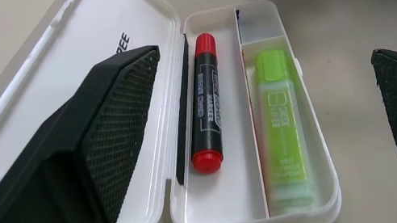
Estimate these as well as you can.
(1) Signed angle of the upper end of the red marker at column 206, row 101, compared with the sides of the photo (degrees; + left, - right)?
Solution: 1
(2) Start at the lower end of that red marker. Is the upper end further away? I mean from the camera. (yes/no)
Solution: Yes
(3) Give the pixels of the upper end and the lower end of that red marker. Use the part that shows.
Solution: column 205, row 33 and column 207, row 173
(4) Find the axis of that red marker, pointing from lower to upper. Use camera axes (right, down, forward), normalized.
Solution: (0.00, -0.77, 0.64)
